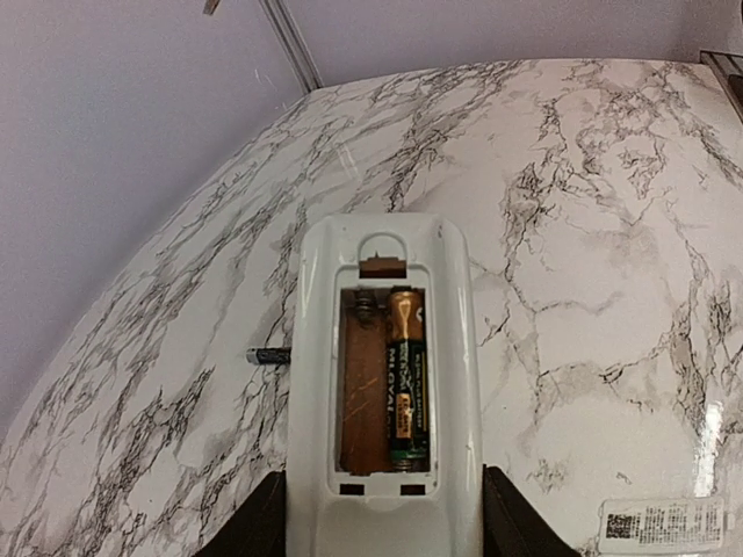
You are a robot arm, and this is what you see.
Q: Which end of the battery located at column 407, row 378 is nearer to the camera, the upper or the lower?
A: The lower end
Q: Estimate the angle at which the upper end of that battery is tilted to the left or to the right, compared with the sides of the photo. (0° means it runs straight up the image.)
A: 1 deg to the left
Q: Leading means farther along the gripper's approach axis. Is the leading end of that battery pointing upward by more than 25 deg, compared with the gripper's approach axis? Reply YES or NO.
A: YES
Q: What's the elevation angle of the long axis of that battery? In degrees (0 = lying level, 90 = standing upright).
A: 19 deg
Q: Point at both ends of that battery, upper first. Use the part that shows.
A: column 406, row 286 and column 408, row 470
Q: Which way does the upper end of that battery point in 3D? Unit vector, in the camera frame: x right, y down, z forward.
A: x=0.01, y=-0.91, z=0.42
